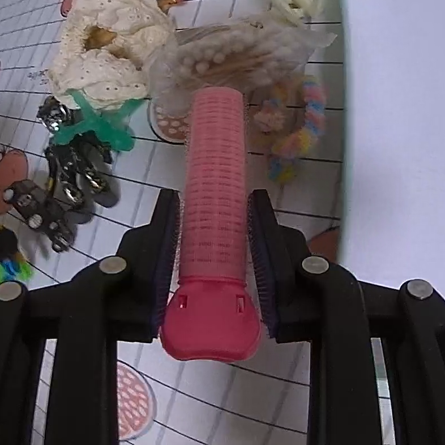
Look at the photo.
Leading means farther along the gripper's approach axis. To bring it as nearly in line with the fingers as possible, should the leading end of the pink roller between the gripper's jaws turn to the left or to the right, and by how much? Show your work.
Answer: Ends: upper <219, 87>; lower <207, 361>
Axis, lower to upper (right, down, forward): x=0.02, y=-0.92, z=0.40
Fingers: x=-0.04, y=-0.55, z=0.83
Result: Turn it 3° left.
